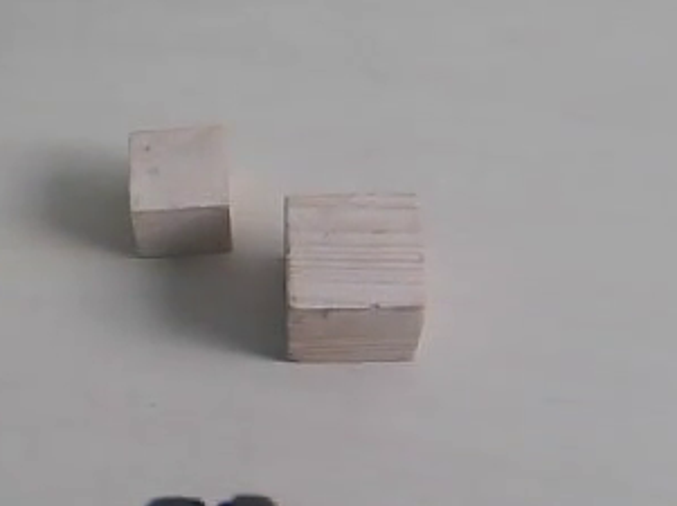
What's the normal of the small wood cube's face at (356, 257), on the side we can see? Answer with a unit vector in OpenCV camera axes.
x=0.03, y=-0.48, z=-0.88
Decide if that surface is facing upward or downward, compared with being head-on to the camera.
upward
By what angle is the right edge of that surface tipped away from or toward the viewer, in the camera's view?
away from the viewer by 3°
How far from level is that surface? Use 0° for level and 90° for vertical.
1°
